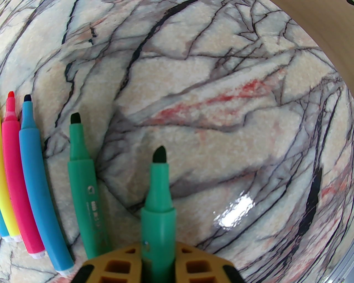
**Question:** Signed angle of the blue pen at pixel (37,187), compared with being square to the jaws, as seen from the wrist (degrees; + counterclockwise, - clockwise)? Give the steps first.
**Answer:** Ends: upper (28,95); lower (68,274)
Axis, lower to upper (right, down, forward): (-0.23, -0.97, 0.07)
Fingers: (-0.08, -0.45, 0.89)
Result: 14

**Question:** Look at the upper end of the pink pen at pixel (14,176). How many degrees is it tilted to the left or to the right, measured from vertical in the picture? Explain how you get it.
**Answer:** Ends: upper (11,91); lower (38,256)
Result: 9° left

